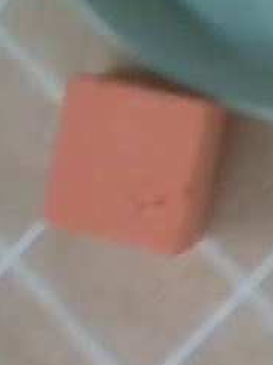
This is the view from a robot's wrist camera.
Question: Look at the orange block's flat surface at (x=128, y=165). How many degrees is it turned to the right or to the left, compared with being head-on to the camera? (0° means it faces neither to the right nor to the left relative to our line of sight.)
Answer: left by 12°

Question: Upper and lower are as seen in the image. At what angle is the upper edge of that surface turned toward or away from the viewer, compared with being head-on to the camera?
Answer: toward by 6°

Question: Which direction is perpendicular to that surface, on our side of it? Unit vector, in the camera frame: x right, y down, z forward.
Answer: (-0.20, 0.12, -0.97)

